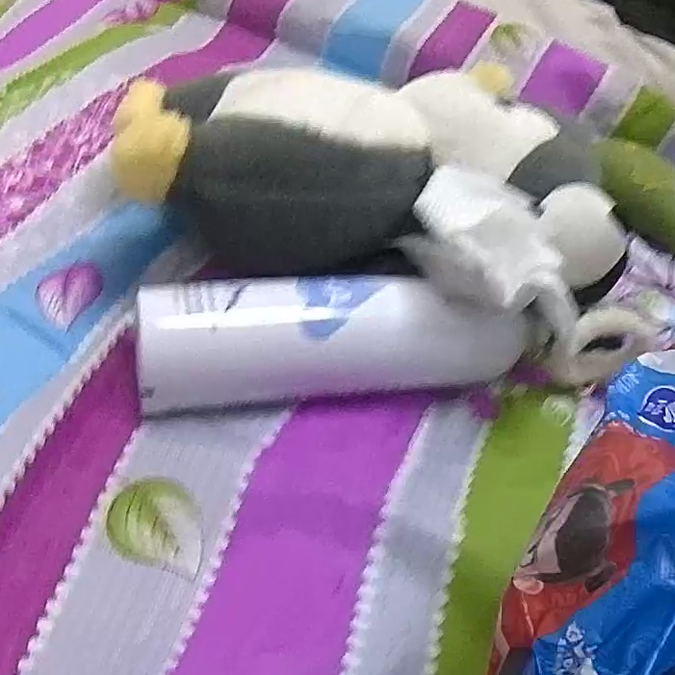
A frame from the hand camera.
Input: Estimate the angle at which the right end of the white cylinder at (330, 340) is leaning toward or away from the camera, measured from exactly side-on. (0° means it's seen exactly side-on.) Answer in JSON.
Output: {"direction": "away", "degrees": 20}
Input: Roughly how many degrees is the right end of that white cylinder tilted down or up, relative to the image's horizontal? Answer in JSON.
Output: {"direction": "up", "degrees": 3}
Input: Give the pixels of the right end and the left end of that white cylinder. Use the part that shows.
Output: (527, 335) and (137, 355)
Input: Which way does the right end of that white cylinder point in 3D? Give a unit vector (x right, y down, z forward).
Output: [0.94, -0.03, 0.33]
